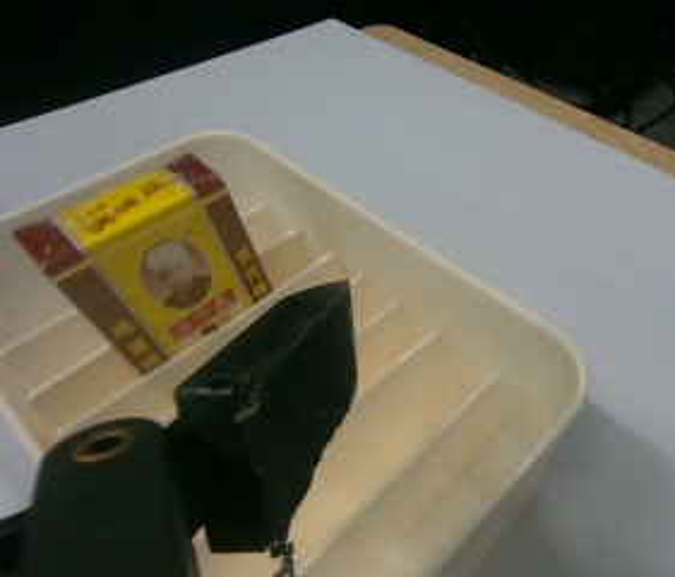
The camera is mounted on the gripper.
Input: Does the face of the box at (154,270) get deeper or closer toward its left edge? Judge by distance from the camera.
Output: Closer
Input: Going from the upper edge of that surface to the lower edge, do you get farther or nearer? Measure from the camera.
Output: Farther
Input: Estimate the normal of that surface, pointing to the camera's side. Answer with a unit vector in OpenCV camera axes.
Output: [0.61, 0.51, -0.60]
